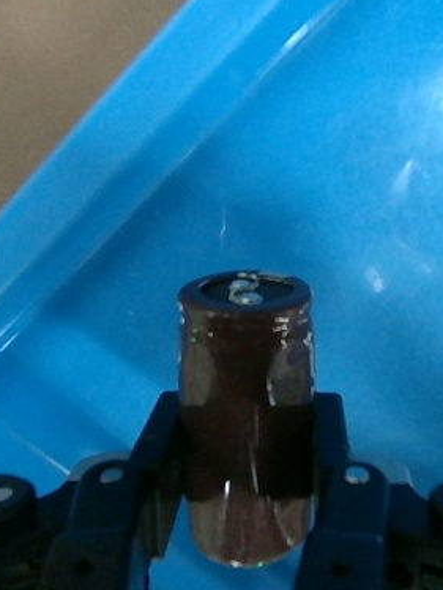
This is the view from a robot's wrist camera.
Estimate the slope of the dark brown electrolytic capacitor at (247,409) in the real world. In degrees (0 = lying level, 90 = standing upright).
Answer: 10 deg.
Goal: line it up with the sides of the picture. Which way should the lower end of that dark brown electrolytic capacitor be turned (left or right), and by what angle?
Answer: Turn it 1 deg left.
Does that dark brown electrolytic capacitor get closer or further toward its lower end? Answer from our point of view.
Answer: Further.
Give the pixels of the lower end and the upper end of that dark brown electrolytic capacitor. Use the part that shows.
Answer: (249,566) and (246,271)
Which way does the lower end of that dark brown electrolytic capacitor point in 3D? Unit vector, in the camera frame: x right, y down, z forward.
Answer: (0.02, 0.95, 0.31)
